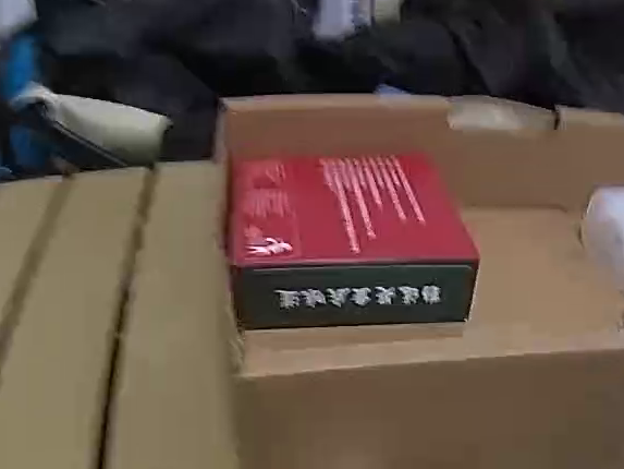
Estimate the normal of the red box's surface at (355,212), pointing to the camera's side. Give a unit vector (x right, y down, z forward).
x=0.04, y=-0.84, z=-0.54
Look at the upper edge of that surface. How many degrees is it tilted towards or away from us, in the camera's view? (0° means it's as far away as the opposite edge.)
away from us by 60°
